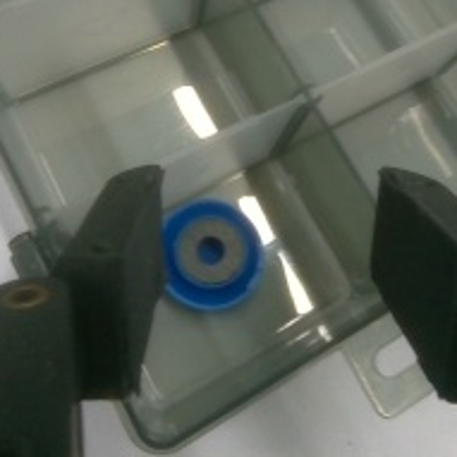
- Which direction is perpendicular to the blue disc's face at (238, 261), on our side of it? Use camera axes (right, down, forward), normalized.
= x=0.13, y=-0.21, z=-0.97
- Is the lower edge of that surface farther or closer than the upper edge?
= Closer.
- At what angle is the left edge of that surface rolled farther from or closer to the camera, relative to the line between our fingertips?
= Closer by 6 degrees.
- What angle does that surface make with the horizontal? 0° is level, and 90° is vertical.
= 2 degrees.
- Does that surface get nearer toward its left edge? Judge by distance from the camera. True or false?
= True.
